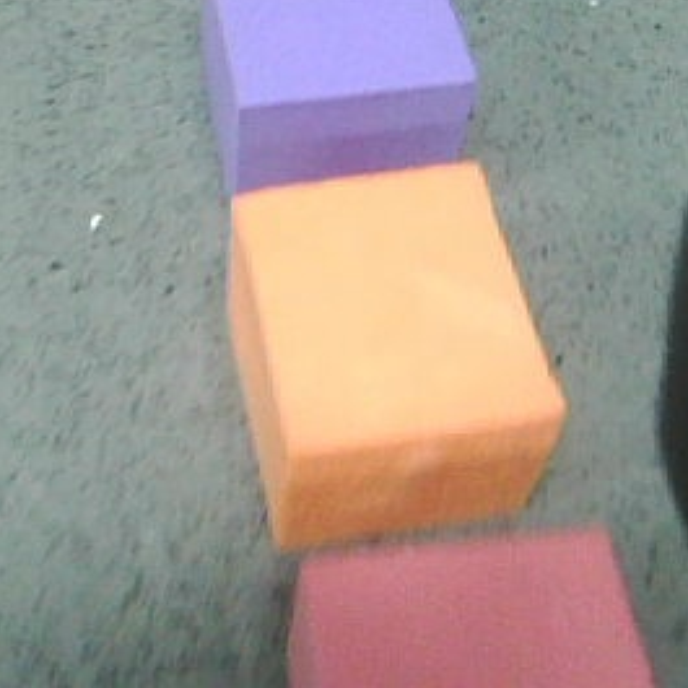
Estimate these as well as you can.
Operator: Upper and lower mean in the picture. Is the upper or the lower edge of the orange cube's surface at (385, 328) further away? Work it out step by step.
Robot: Normal (right, down, forward): (0.07, -0.45, -0.89)
Result: Upper.
